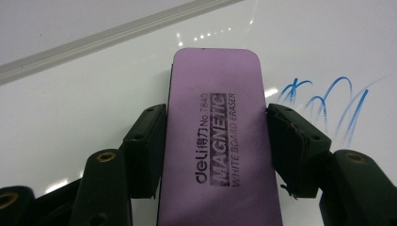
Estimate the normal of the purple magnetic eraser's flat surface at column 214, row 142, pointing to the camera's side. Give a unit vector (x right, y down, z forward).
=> x=0.02, y=-0.41, z=-0.91
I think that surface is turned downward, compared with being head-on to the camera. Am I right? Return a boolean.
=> false
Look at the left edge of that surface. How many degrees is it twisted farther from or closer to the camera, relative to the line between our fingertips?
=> 1° closer
